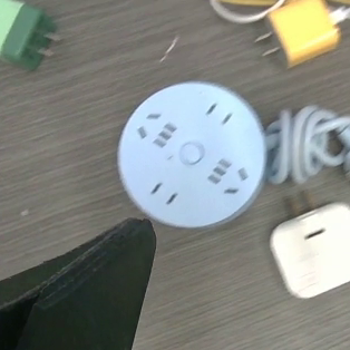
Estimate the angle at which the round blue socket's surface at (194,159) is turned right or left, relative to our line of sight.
left by 11 deg

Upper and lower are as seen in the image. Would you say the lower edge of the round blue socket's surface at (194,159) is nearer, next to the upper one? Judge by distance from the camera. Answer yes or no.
yes

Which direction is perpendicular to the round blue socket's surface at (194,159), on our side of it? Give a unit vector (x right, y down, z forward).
x=-0.24, y=-0.14, z=-0.96

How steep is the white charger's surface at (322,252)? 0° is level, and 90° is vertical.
2 deg

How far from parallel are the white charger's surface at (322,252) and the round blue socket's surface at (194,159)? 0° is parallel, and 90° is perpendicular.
5 deg

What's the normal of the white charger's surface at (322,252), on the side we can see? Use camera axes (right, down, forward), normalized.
x=-0.16, y=-0.17, z=-0.97

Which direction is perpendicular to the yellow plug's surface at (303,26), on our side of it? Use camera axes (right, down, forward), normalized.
x=-0.17, y=-0.11, z=-0.98

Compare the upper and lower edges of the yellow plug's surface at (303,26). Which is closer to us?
the lower edge

